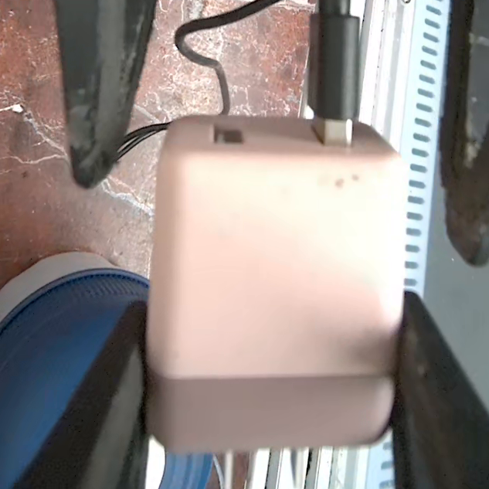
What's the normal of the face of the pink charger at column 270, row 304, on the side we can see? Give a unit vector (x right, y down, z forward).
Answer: x=0.03, y=0.41, z=-0.91
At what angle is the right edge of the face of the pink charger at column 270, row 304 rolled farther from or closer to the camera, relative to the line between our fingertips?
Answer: Farther from the camera by 3 deg
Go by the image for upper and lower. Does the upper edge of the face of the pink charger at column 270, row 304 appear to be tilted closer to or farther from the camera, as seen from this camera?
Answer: Closer to the camera
